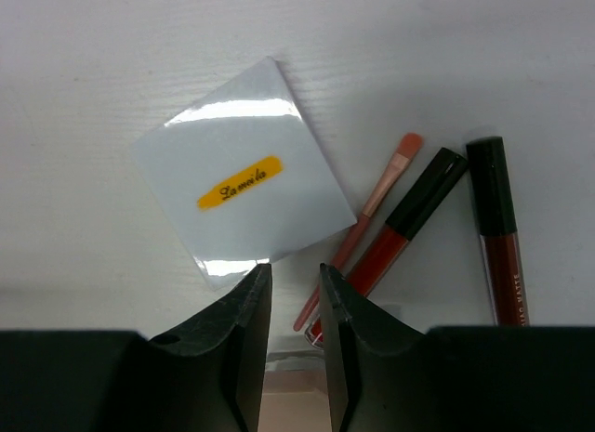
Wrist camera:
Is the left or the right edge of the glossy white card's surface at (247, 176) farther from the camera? left
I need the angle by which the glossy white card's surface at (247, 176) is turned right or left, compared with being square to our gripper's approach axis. 12 deg left
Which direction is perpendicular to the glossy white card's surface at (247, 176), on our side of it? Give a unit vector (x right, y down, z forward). x=-0.18, y=0.22, z=-0.96
